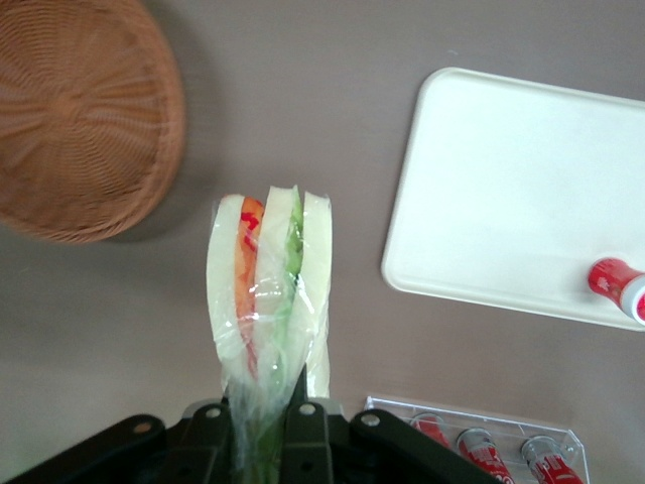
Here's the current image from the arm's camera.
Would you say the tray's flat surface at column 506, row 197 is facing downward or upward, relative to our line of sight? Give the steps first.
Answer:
Normal (right, down, forward): x=-0.04, y=0.28, z=-0.96
Result: Downward.
